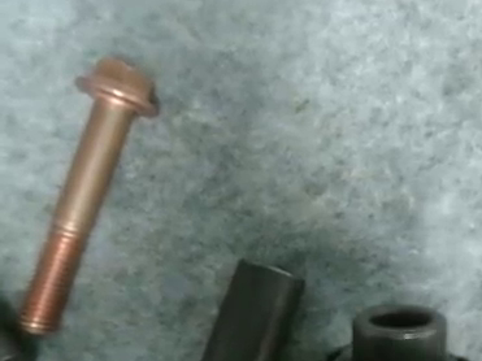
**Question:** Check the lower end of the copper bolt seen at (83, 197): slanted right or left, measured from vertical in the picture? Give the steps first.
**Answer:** Ends: lower (33, 333); upper (131, 65)
Result: Left.

